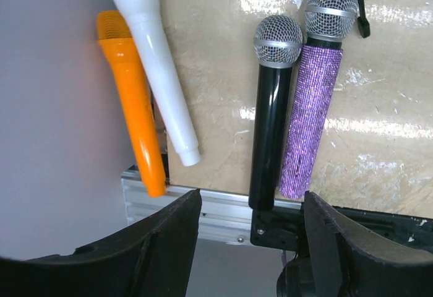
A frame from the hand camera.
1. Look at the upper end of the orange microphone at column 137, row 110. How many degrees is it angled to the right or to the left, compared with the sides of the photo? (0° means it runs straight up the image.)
14° left
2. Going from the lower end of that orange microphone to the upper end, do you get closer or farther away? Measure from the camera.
closer
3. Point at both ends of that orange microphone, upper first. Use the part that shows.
column 111, row 11 and column 159, row 196
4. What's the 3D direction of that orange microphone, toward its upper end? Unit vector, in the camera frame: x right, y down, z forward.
x=-0.13, y=-0.92, z=-0.37
